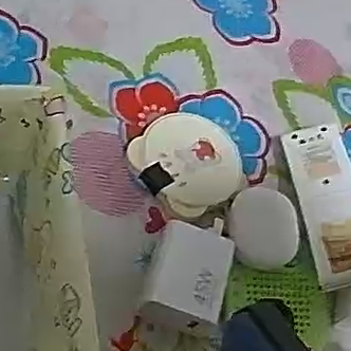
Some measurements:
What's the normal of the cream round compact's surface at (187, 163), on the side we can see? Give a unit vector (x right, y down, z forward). x=0.31, y=-0.50, z=-0.80
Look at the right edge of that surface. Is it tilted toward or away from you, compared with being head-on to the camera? Away.
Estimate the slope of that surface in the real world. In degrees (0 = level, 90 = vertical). 0°.
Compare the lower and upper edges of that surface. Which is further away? Upper.
